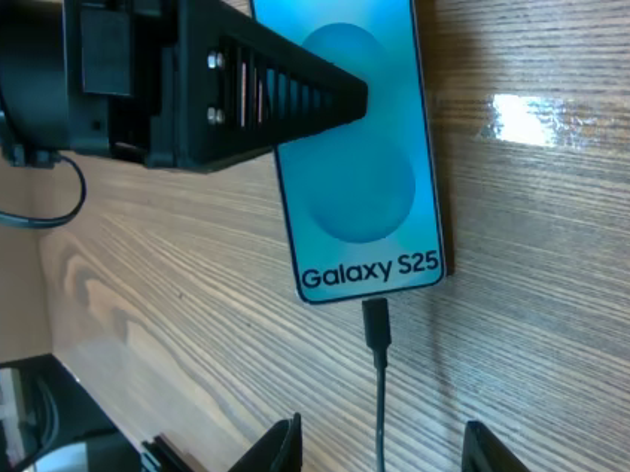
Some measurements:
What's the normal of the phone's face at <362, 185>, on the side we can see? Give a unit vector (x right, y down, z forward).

[-0.06, 0.09, -0.99]

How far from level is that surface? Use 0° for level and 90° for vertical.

46°

